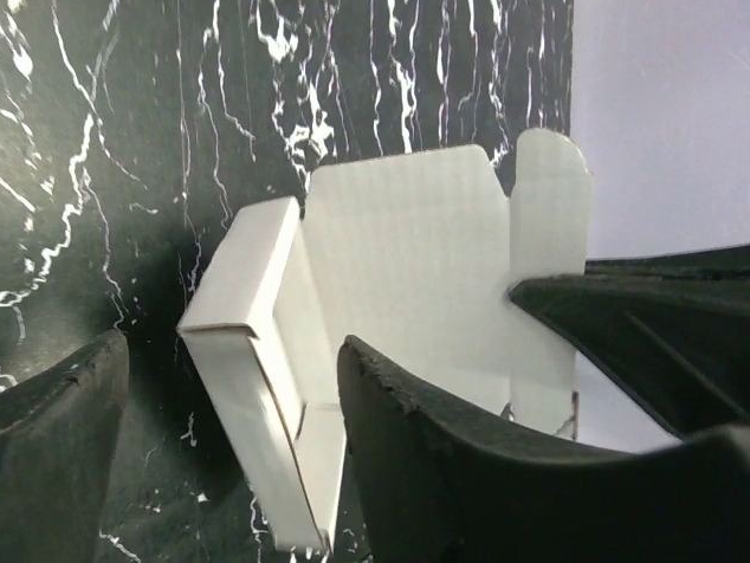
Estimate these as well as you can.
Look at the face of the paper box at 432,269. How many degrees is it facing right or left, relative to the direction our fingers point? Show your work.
Normal (right, down, forward): [-0.12, 0.49, -0.86]
Fingers: [-0.16, -0.77, 0.62]
Result: left by 21°
